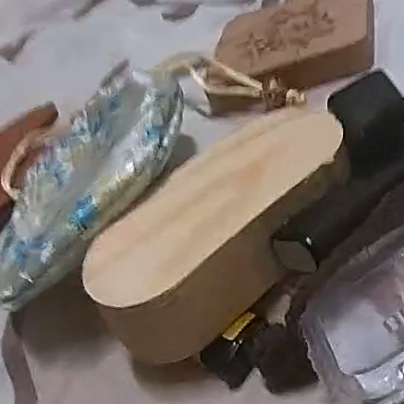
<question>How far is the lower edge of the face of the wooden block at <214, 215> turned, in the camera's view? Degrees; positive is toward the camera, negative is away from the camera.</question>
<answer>51</answer>
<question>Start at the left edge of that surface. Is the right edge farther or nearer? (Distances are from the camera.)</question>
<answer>Nearer</answer>
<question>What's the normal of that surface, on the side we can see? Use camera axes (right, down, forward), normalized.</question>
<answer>[-0.33, -0.75, -0.57]</answer>
